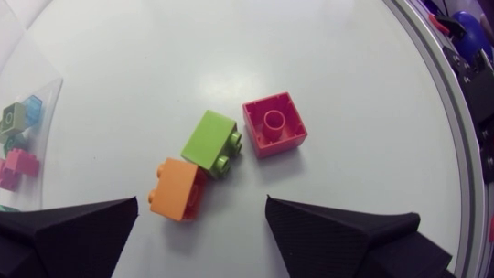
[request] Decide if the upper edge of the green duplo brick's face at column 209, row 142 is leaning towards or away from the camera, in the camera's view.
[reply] away from the camera
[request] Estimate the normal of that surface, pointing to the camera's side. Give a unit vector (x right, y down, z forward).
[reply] [0.01, -0.36, -0.93]
